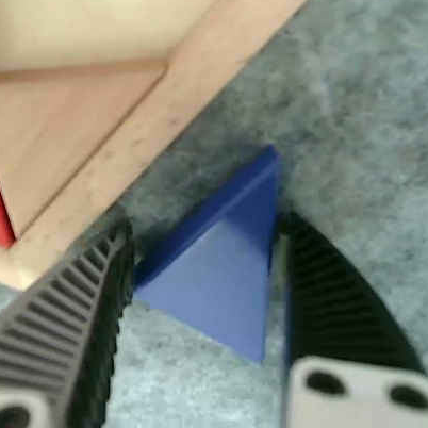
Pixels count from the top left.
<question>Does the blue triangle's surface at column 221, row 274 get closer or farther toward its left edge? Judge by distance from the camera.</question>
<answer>closer</answer>
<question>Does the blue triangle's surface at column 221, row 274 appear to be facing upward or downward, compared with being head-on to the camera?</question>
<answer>down</answer>
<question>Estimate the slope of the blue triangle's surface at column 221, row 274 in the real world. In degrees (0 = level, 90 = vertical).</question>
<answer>1 degree</answer>
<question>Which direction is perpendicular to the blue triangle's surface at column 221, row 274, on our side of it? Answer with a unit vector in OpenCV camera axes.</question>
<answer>[0.16, 0.59, -0.79]</answer>
